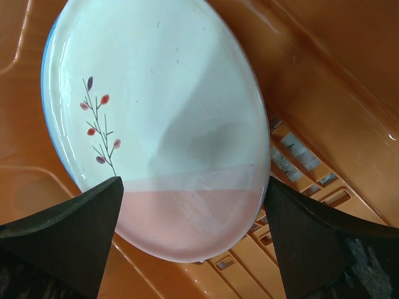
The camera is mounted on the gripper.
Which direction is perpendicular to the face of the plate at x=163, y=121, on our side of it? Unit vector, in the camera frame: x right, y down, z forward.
(-0.56, 0.26, -0.79)

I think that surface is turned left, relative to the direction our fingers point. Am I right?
Yep

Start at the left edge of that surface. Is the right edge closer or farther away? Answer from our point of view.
Closer

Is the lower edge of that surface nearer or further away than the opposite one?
Further away

